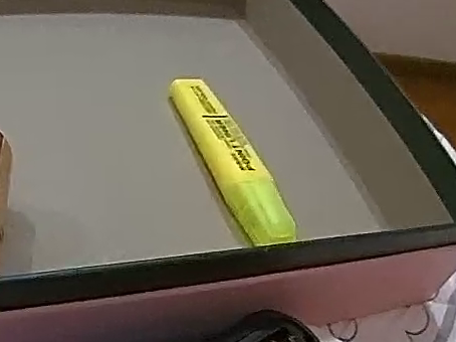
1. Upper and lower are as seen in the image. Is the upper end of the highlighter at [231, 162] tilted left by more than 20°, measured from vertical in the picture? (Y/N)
Y
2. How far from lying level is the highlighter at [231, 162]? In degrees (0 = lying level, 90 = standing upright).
1°
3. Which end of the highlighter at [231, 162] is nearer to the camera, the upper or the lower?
lower
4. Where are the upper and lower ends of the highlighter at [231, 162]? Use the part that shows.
[178, 76] and [278, 250]
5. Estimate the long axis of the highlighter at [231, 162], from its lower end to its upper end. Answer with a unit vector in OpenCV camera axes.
[-0.41, -0.71, 0.57]
